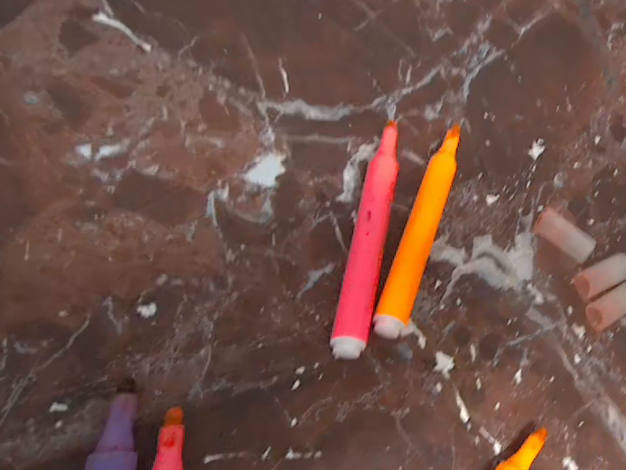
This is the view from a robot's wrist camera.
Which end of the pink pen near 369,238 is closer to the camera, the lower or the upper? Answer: the lower end
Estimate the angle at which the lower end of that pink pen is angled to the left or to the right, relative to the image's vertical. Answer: 11° to the left
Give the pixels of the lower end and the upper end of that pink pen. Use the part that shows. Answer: 345,359 and 392,121
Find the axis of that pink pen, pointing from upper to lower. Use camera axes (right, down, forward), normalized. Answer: x=-0.21, y=0.88, z=-0.42
